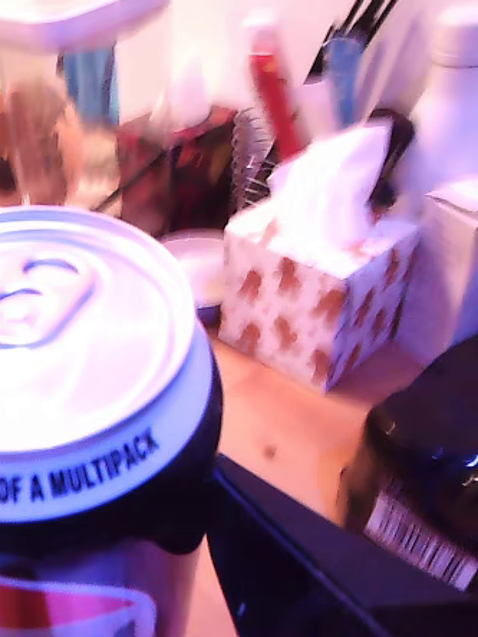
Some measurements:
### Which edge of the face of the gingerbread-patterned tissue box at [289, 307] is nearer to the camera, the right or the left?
right

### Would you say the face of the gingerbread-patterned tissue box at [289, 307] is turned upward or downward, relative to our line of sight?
down

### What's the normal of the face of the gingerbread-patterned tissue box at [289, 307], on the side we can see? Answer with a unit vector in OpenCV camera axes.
(-0.64, 0.47, -0.62)

